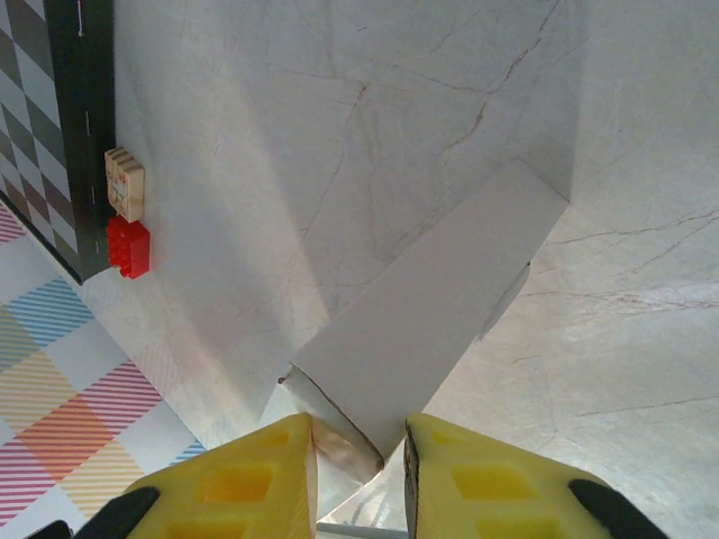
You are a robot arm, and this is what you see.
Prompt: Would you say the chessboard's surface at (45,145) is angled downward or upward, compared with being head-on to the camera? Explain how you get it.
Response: Normal (right, down, forward): (-0.57, 0.50, -0.66)
Result: downward

